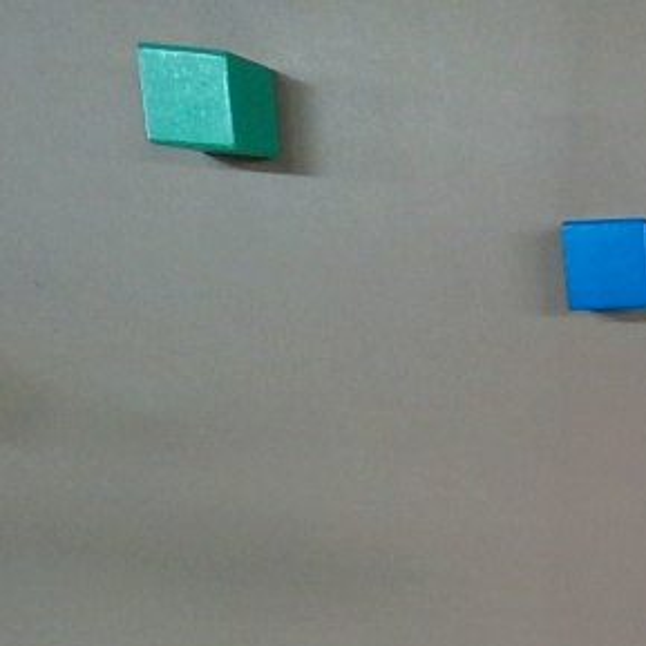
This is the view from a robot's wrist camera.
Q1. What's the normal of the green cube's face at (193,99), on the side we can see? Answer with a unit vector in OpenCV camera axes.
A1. [-0.40, 0.08, -0.91]

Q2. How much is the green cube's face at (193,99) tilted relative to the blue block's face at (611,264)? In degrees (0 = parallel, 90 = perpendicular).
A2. 3 degrees.

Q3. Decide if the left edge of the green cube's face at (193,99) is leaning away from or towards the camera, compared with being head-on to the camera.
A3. Away.

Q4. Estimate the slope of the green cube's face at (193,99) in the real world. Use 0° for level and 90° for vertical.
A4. 1 degree.

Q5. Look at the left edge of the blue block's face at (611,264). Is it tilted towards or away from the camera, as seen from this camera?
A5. Away.

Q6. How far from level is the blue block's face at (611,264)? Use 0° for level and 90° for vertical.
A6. 2 degrees.

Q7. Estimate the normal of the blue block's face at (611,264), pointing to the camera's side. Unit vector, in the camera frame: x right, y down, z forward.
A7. [-0.42, 0.12, -0.90]

